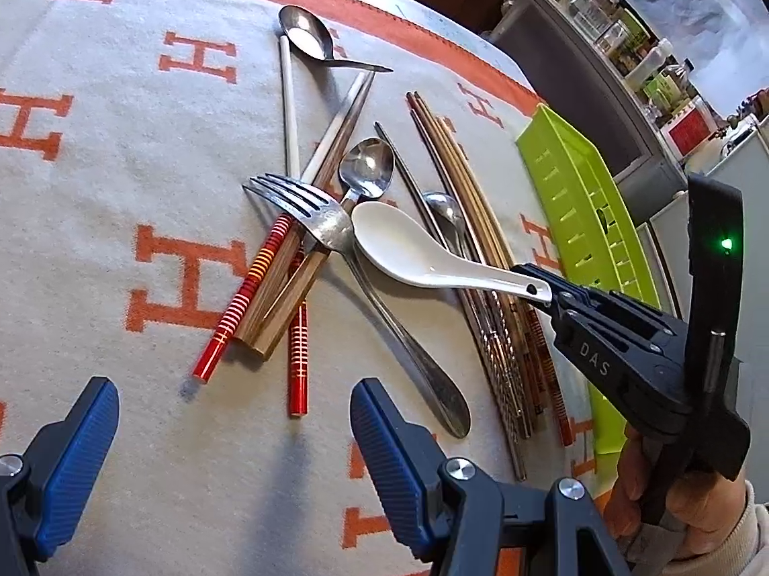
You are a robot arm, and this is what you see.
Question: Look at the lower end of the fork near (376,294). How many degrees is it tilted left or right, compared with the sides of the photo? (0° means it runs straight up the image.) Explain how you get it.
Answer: Ends: lower (466,436); upper (274,159)
Result: 35 deg right

